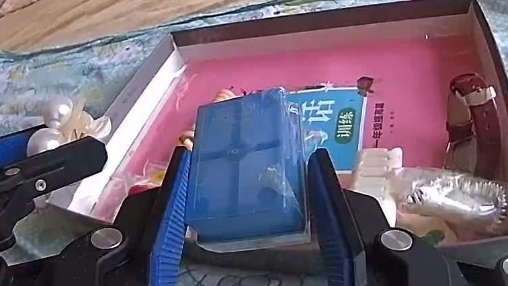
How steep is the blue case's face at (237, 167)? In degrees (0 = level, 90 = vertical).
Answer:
24°
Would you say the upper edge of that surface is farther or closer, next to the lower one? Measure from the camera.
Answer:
farther
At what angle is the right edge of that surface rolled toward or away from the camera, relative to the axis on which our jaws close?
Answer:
20° toward the camera
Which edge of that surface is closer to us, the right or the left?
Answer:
the right edge
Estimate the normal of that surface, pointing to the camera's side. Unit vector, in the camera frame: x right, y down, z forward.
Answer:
[-0.33, -0.33, -0.89]
